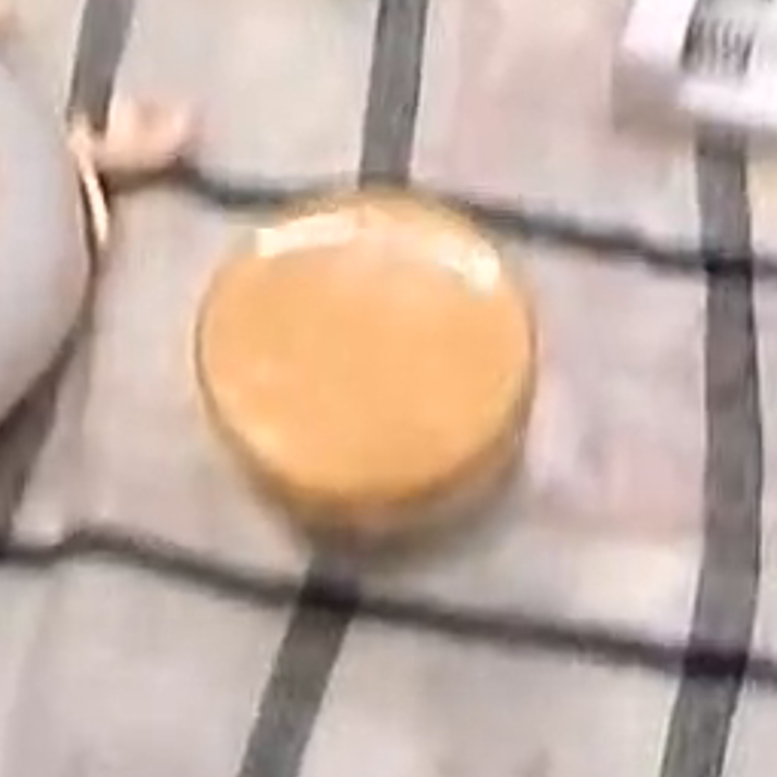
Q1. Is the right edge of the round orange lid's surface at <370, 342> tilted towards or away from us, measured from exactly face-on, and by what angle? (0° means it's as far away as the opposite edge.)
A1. Towards by 5 degrees

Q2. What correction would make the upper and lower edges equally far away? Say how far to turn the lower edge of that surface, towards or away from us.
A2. Turn it away from us by 20 degrees

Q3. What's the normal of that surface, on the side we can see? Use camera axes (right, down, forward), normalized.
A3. [-0.07, -0.31, -0.95]

